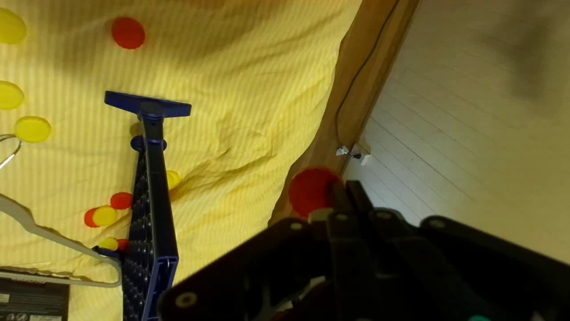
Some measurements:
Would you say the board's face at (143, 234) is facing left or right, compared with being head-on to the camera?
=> left
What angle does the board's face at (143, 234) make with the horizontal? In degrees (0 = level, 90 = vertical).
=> 86°
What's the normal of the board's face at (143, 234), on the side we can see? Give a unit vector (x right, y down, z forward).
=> (-0.87, -0.09, -0.48)
